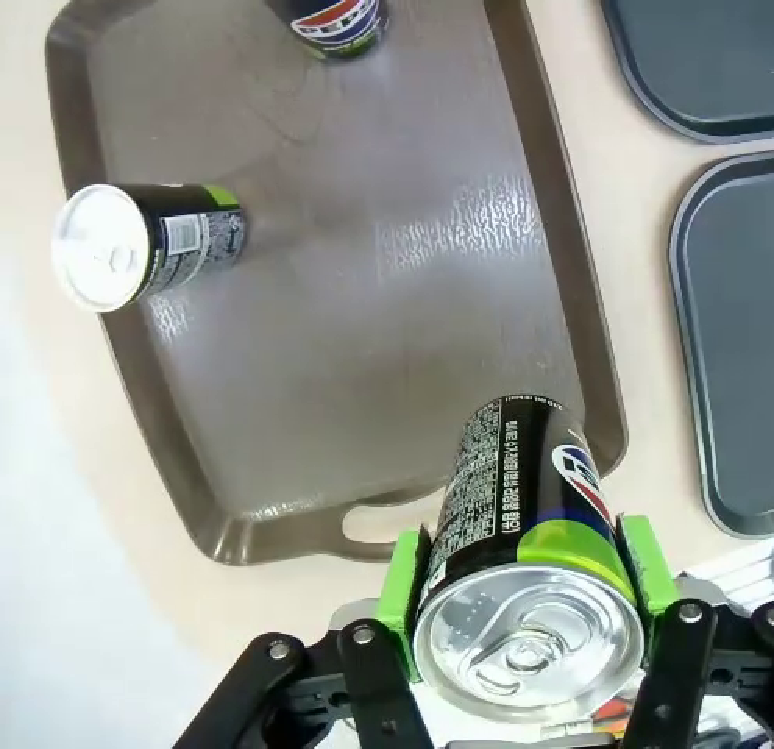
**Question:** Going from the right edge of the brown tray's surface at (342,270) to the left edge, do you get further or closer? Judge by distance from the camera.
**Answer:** further

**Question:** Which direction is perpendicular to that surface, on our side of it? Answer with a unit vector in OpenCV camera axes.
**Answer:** [-0.11, 0.28, -0.95]

